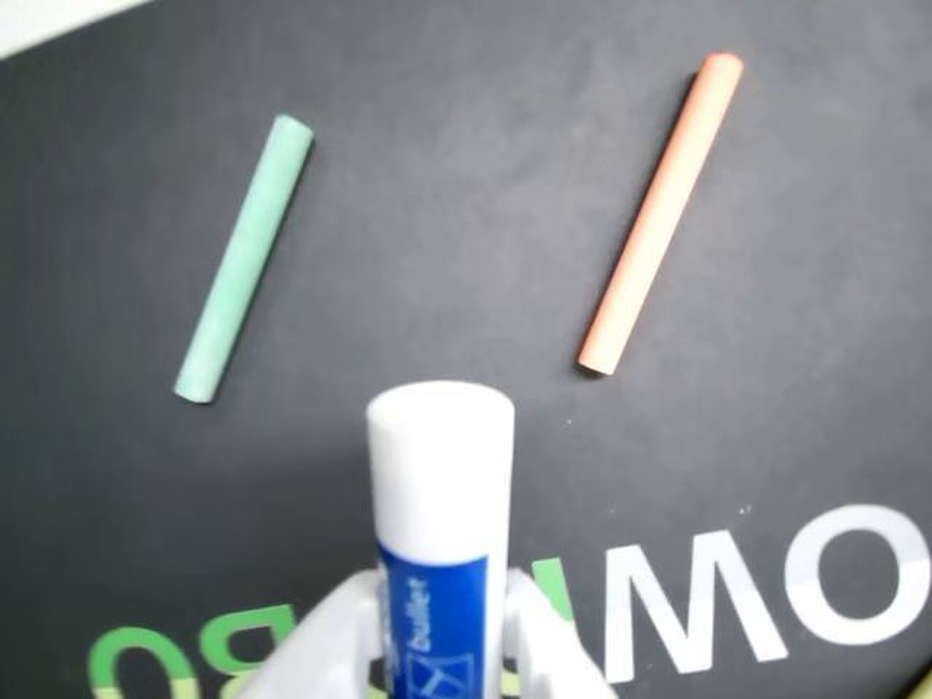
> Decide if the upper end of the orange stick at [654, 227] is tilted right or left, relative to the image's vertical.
Right.
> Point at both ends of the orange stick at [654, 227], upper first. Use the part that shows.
[727, 52] and [593, 369]
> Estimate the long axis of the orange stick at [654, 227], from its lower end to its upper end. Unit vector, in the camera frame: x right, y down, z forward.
x=0.34, y=-0.93, z=-0.15
